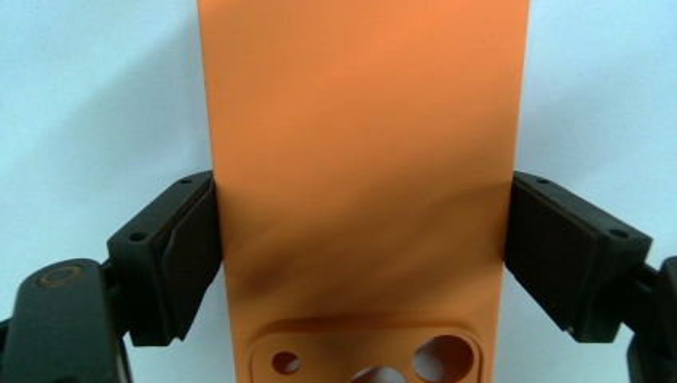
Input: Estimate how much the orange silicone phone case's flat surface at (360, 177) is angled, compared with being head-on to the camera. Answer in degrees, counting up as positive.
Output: -12
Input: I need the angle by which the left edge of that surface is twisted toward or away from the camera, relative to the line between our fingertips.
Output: 1 degree toward the camera
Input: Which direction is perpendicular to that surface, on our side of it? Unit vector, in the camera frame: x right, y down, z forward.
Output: (0.02, 0.24, -0.97)
